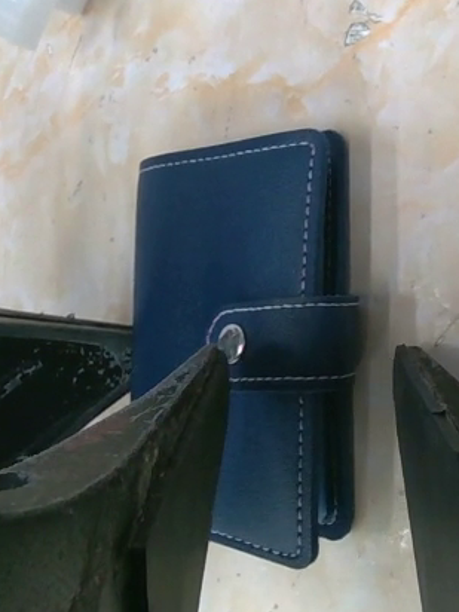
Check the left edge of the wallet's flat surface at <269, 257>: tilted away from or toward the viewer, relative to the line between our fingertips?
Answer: Away from the viewer.
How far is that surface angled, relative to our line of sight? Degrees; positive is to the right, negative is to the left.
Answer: -40
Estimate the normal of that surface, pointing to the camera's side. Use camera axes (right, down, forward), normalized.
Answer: x=-0.69, y=-0.05, z=-0.72
